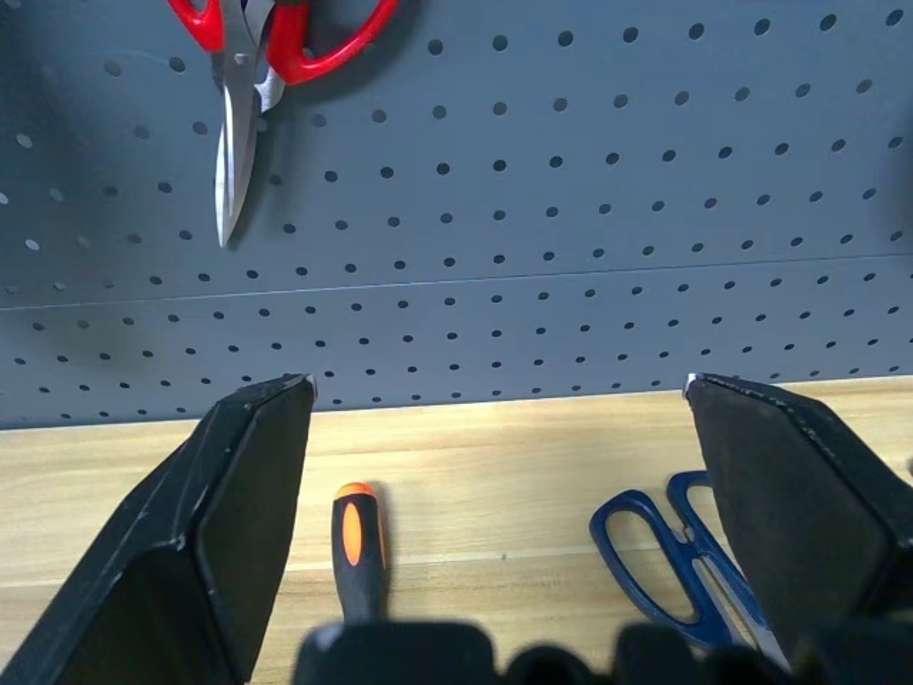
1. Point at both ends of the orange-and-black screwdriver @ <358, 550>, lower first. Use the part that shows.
<365, 622> and <352, 483>
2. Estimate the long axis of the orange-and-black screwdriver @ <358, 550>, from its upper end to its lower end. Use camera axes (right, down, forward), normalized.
[0.19, 0.80, -0.58]
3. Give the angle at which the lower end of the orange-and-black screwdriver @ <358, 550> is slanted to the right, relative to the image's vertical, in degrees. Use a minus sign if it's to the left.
5
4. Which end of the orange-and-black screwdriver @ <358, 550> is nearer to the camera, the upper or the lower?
The lower end.
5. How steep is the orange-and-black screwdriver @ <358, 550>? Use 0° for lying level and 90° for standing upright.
11 degrees.
